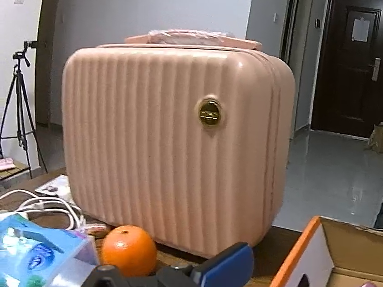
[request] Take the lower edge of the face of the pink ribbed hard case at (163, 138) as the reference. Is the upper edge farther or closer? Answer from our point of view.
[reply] Closer
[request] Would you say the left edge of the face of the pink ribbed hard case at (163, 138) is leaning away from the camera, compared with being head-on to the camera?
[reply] Yes
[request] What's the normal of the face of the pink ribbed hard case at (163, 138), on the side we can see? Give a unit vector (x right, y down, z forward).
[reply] x=-0.53, y=0.21, z=-0.82
